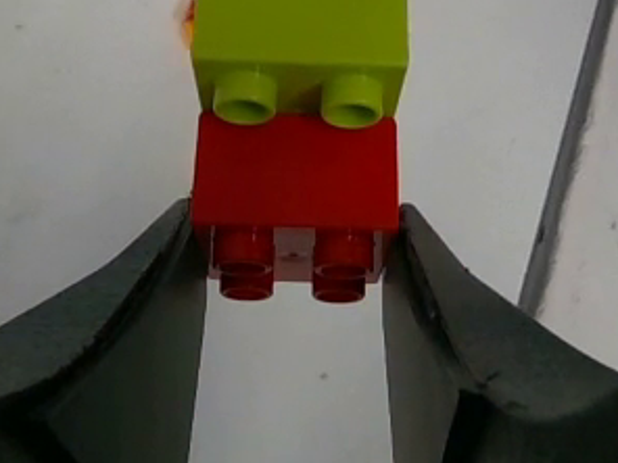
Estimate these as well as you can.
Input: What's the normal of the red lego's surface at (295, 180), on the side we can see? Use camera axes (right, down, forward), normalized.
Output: (0.05, -0.25, -0.97)
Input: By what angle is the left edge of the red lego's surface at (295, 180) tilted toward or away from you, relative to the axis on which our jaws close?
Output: toward by 4 degrees
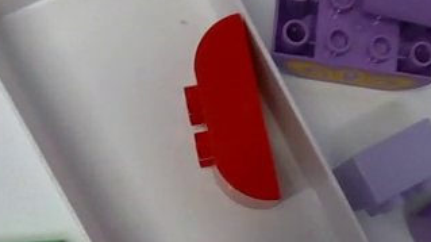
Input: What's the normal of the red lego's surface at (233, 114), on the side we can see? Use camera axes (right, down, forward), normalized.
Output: (-0.01, -0.24, -0.97)
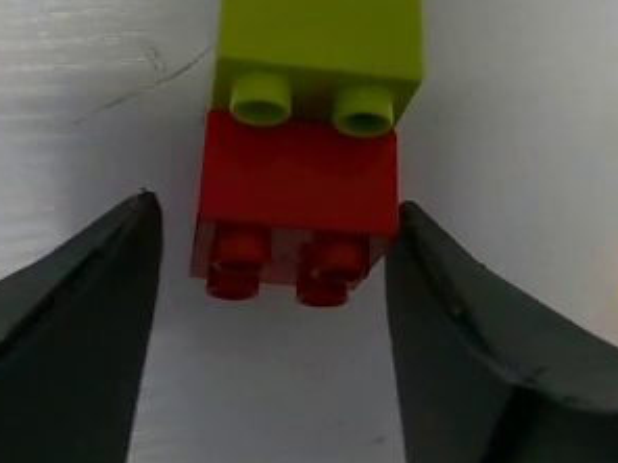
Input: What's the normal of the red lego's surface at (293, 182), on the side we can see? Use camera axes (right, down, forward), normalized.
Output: (0.19, -0.24, -0.95)
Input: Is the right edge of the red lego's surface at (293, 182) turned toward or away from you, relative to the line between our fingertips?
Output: away
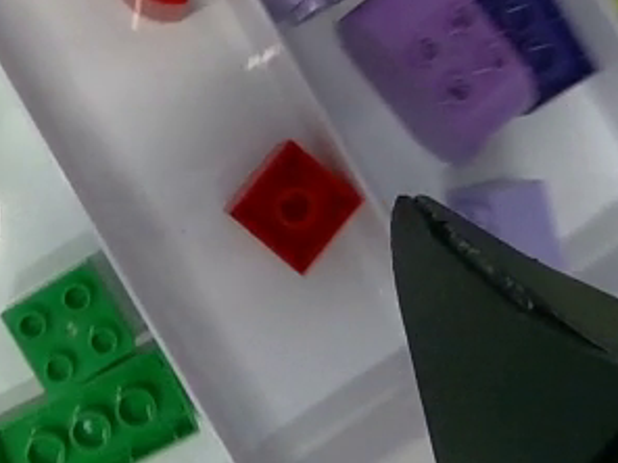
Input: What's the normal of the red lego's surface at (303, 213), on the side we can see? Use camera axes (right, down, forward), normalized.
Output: (0.19, 0.07, -0.98)
